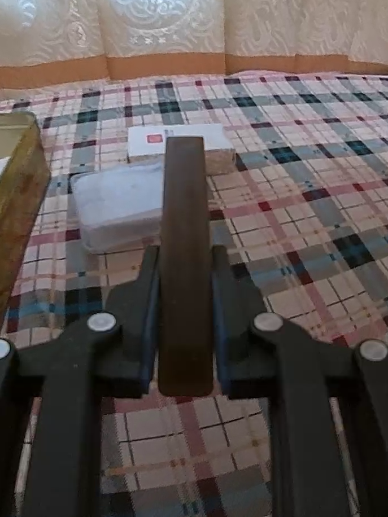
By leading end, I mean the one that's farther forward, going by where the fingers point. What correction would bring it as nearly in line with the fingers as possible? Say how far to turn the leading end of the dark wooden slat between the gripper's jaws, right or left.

0 degrees.

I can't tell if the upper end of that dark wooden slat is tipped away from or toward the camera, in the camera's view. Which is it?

Away.

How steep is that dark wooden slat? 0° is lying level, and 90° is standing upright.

13 degrees.

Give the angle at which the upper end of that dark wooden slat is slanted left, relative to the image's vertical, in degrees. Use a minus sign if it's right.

0

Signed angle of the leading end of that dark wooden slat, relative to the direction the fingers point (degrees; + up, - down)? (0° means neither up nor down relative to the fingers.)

34

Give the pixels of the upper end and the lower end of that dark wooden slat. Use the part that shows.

[185, 137] and [185, 396]

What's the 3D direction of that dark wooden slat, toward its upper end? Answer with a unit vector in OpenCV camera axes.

x=-0.01, y=-0.90, z=0.44

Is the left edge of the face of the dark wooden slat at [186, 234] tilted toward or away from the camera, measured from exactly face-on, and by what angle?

3 degrees toward.

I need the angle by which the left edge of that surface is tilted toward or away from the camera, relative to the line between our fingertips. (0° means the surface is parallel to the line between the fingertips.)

1 degree toward.

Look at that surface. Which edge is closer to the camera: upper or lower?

Lower.

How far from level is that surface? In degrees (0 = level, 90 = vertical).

12 degrees.

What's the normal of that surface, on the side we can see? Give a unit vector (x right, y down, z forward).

x=0.06, y=-0.46, z=-0.89

